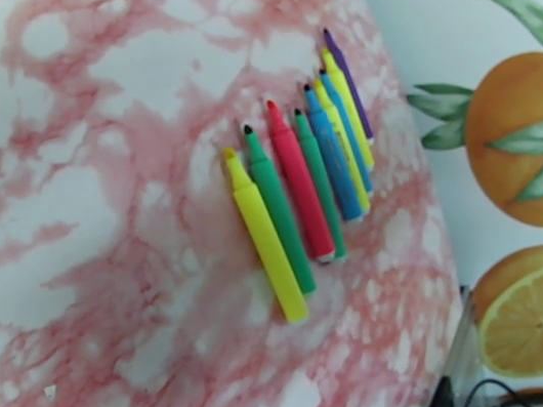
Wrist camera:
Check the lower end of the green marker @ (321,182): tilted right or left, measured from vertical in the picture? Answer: Right.
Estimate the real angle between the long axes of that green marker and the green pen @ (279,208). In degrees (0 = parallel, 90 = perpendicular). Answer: 6°.
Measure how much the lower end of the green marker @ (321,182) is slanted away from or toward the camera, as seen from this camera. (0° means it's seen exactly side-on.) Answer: 0°.
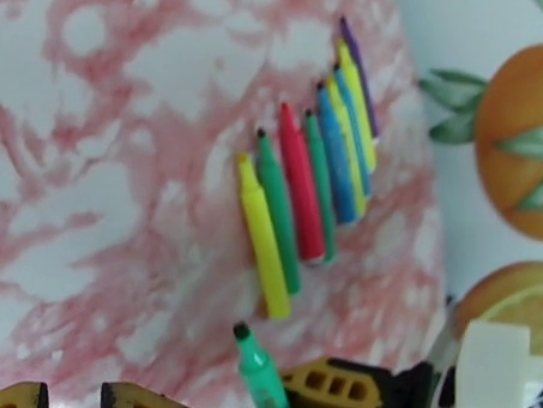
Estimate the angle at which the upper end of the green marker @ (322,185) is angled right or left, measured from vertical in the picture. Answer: 9° left.
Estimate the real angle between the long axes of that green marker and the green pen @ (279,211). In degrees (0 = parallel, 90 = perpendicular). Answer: 6°.
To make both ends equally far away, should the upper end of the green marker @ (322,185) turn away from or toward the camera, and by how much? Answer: Turn it 7° away from the camera.
